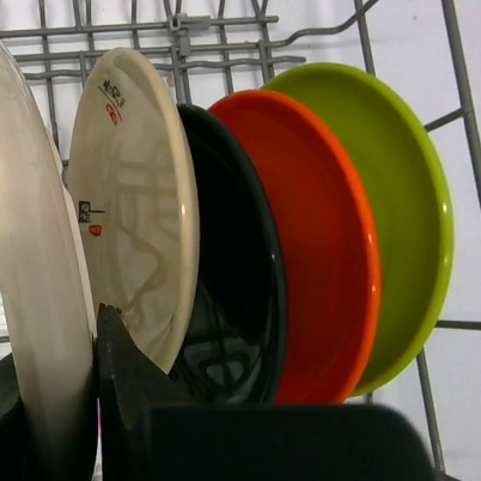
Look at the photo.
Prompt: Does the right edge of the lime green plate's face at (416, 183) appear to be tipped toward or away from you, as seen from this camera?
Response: toward me

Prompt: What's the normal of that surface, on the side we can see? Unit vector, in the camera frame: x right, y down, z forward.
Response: (-0.81, 0.01, -0.58)

